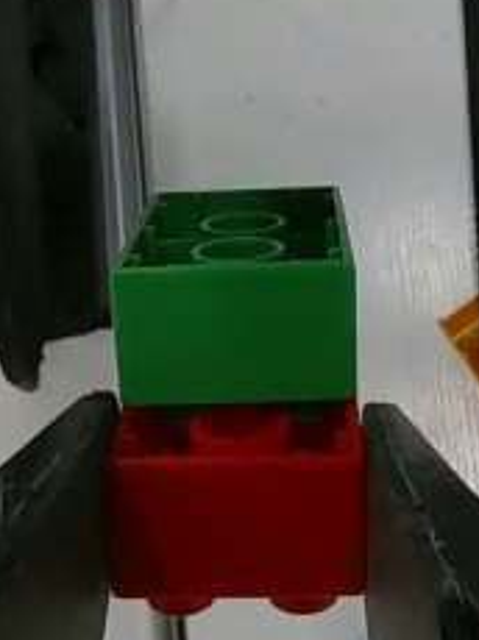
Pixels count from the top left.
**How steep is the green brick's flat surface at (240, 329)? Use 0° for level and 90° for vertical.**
41 degrees

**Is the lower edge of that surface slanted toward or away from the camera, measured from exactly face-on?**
away

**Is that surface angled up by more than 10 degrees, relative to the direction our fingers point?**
yes

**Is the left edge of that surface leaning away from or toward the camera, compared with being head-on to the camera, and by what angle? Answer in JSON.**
{"direction": "away", "degrees": 3}

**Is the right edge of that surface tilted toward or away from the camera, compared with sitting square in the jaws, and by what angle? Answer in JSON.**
{"direction": "none", "degrees": 0}

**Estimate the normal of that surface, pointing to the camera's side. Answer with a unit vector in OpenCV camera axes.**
[-0.04, 0.29, -0.96]

